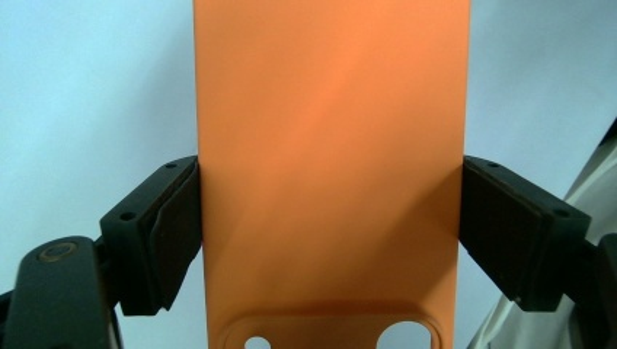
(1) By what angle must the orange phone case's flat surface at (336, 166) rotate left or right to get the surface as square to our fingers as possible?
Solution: Turn it 1° left.
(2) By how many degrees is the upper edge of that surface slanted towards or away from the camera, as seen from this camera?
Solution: 5° towards the camera.
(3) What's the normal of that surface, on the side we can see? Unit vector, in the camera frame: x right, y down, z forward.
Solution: x=0.03, y=0.11, z=-0.99
